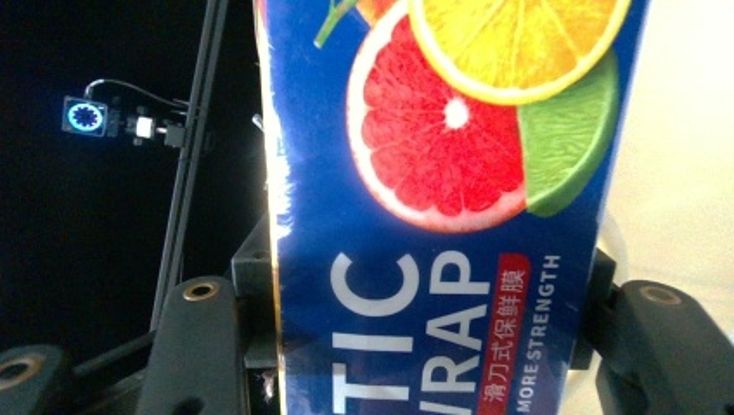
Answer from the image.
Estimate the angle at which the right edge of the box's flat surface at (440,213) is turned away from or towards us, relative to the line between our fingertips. 2° towards
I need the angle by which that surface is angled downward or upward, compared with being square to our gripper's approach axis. 0°
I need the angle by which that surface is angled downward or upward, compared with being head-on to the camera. 19° down
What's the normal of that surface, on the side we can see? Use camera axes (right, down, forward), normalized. x=-0.03, y=0.31, z=-0.95
